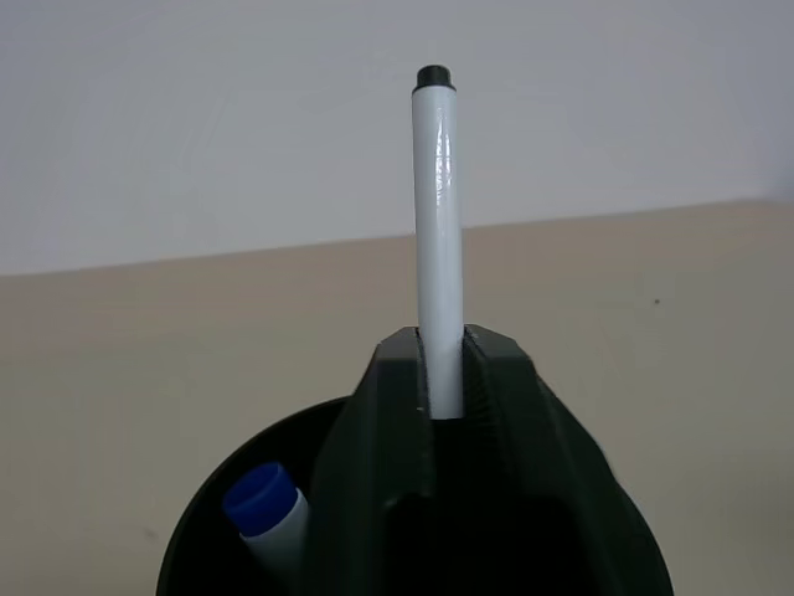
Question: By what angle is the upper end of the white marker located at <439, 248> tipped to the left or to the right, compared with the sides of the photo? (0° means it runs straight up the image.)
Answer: 2° to the left

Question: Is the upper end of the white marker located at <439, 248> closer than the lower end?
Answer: Nope

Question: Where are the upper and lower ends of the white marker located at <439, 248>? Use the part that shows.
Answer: <431, 66> and <445, 419>

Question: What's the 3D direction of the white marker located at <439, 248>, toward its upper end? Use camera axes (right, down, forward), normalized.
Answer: [-0.03, -0.99, 0.13]

